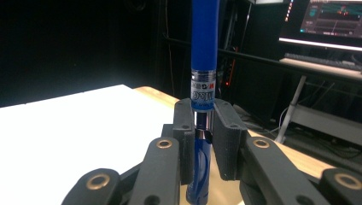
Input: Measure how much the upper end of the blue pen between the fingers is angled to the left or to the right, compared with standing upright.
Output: to the left by 8°
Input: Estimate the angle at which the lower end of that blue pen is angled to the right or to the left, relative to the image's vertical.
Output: to the left by 2°
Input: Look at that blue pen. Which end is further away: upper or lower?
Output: the lower end
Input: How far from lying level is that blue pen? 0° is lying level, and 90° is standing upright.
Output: 82°
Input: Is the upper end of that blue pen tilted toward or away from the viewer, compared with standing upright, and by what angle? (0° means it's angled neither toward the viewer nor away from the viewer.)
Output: away from the viewer by 1°
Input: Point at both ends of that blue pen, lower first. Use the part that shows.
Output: (199, 204) and (206, 0)
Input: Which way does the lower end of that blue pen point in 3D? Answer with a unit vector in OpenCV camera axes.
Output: x=0.01, y=0.93, z=0.37
